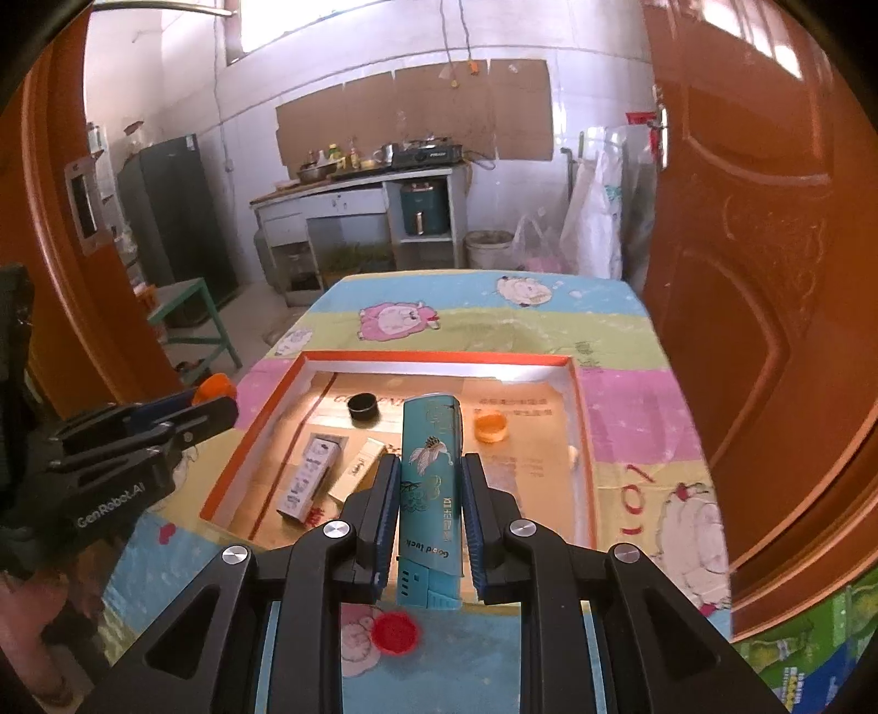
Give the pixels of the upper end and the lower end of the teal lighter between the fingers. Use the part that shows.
432,394 and 430,609
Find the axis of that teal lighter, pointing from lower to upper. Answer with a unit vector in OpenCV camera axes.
(-0.01, -0.78, 0.63)
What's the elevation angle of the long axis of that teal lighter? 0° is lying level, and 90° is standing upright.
14°
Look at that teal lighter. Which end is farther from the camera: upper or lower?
the upper end
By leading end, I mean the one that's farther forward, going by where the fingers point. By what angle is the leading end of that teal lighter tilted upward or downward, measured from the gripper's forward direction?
upward by 39°
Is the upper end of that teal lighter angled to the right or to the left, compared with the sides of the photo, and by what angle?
0°
